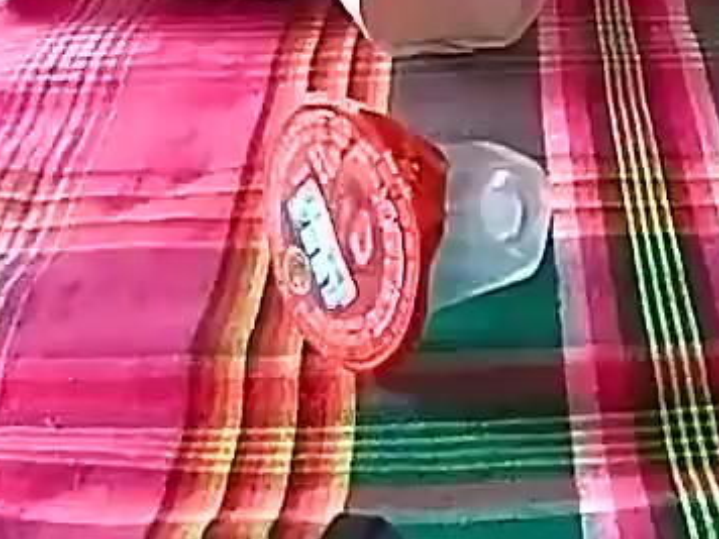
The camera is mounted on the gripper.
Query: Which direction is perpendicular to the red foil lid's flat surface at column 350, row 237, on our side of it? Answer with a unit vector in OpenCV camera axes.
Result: [-0.79, 0.20, -0.59]
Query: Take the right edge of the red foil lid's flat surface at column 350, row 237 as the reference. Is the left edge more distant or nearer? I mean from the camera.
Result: More distant
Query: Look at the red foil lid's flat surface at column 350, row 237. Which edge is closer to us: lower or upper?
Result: The upper edge
